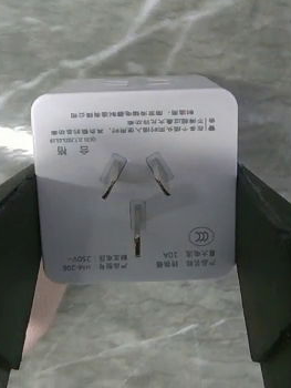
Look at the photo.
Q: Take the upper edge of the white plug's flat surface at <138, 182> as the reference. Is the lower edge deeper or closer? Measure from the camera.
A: Deeper
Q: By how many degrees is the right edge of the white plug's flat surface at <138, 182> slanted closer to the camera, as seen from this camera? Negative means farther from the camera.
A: 1
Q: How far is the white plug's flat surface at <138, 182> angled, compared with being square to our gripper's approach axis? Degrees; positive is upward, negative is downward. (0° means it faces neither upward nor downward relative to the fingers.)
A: 42
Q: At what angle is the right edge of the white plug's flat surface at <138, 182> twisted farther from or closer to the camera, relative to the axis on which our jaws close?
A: Farther by 2°
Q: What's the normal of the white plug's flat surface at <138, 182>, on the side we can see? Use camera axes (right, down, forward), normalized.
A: [0.00, 0.31, -0.95]
